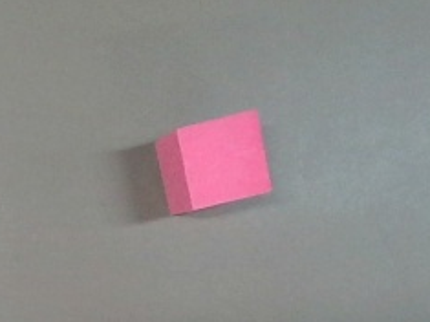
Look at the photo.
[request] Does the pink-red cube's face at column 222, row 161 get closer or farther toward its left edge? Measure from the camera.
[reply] Closer.
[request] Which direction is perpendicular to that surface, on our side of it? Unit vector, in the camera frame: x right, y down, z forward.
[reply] [0.29, -0.12, -0.95]
